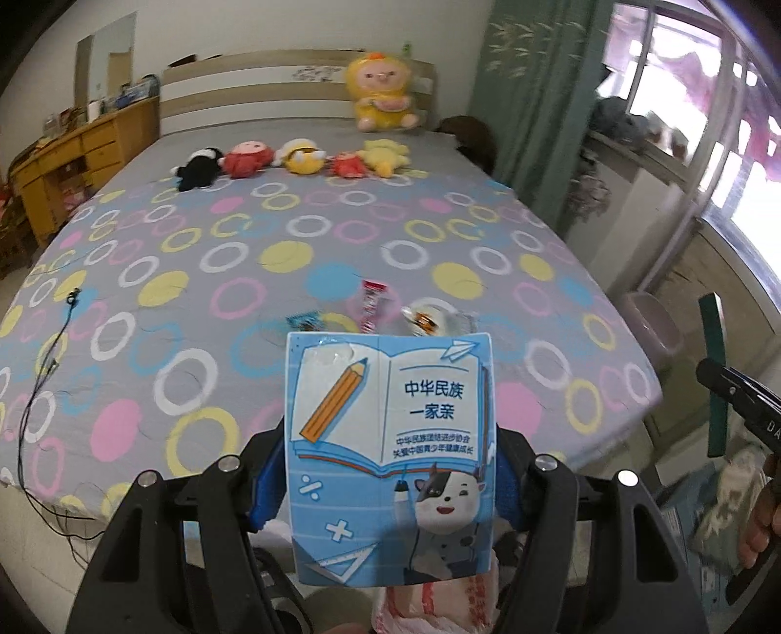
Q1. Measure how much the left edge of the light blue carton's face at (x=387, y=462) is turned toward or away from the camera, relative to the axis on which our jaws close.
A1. 3 deg toward the camera

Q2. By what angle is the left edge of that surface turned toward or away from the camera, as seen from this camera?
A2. 4 deg toward the camera

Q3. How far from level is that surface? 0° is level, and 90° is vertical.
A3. 25 deg

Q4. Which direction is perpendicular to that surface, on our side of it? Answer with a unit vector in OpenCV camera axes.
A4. x=0.07, y=-0.32, z=-0.95

